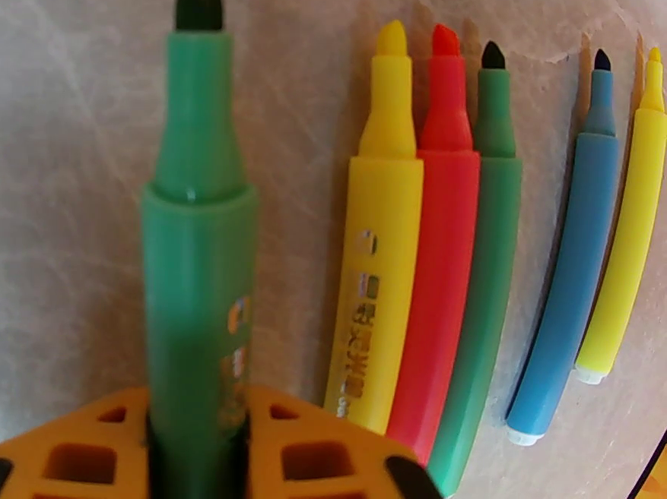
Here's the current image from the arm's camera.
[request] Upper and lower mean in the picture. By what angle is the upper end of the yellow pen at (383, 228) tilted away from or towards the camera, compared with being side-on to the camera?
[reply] 9° towards
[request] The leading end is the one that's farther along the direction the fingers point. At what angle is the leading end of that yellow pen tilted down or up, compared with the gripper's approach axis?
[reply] 62° up
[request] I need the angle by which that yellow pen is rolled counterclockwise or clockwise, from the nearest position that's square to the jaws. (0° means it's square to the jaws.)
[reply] 3° clockwise
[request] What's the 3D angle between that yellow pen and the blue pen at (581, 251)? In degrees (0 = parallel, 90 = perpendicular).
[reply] 8°
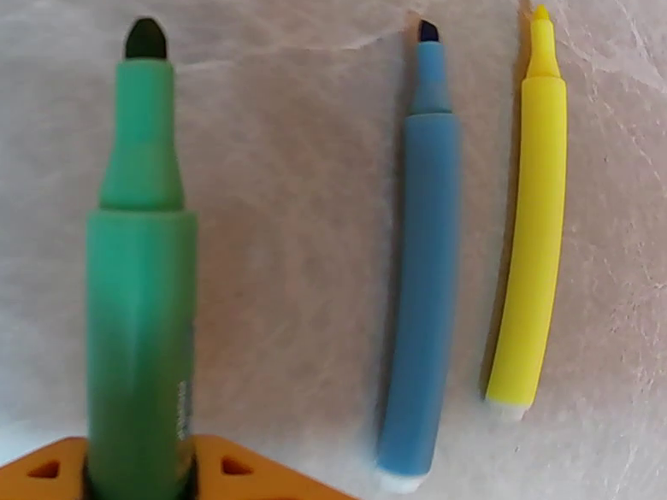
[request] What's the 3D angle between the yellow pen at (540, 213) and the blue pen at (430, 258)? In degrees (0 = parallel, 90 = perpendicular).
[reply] 5°
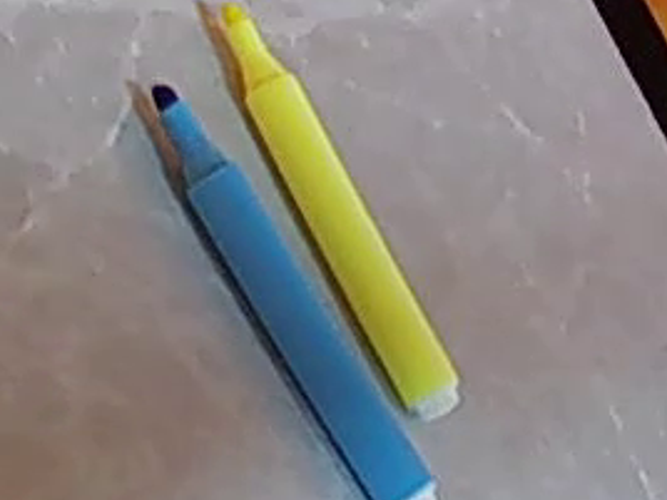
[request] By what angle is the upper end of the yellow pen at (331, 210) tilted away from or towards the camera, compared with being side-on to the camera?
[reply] 10° away
